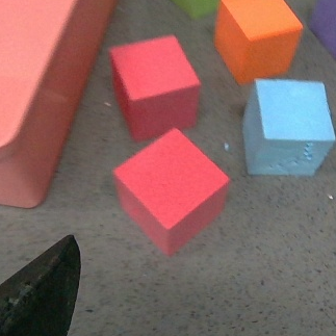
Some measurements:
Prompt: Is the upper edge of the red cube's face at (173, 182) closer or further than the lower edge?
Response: further

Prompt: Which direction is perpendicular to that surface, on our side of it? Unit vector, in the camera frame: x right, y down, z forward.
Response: [0.03, -0.52, -0.86]

